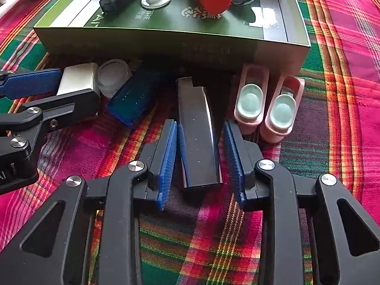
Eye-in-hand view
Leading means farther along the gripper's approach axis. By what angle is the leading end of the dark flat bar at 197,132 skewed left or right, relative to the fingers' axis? Left by 7°.
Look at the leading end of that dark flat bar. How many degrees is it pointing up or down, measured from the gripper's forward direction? Up by 35°.
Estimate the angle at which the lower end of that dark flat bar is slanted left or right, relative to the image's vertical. Right by 6°.
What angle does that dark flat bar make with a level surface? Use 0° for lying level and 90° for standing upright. 1°.
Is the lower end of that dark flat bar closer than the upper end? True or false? True.
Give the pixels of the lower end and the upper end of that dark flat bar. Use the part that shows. 203,188 and 191,76
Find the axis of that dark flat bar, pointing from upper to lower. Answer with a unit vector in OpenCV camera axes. x=0.08, y=0.93, z=-0.36
